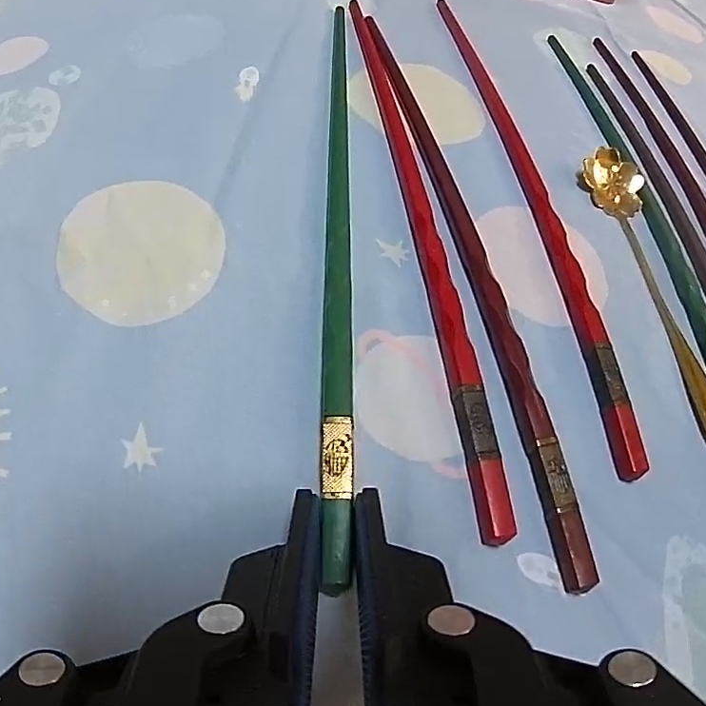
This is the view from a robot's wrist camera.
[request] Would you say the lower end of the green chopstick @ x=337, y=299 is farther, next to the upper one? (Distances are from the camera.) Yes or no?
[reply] no
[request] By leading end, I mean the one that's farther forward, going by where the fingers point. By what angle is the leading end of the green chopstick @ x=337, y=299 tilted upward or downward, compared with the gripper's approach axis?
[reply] 45° up
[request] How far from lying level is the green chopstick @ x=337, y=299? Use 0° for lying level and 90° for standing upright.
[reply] 1°
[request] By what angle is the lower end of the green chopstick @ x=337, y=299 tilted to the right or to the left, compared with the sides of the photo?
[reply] 0°
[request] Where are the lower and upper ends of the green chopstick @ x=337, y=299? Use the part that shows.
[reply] x=335, y=593 and x=339, y=7
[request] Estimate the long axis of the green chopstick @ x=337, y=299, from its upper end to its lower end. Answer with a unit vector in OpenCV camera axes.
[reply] (0.01, 0.87, -0.49)
